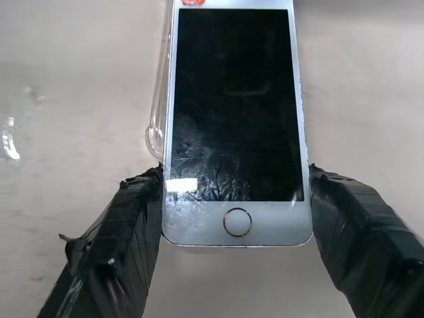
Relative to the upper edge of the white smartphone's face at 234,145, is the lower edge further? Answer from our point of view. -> no
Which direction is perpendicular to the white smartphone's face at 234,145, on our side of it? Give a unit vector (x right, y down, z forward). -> x=-0.02, y=-0.27, z=-0.96
